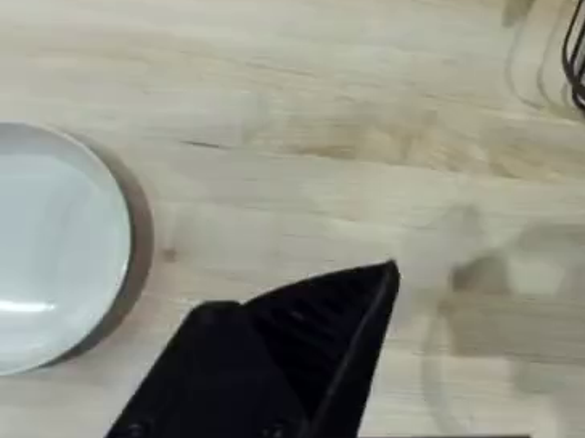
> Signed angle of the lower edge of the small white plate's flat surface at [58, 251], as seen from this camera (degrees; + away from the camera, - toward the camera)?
-4
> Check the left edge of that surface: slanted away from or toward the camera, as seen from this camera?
Away
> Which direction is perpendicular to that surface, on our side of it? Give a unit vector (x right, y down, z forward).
[-0.30, -0.10, -0.95]
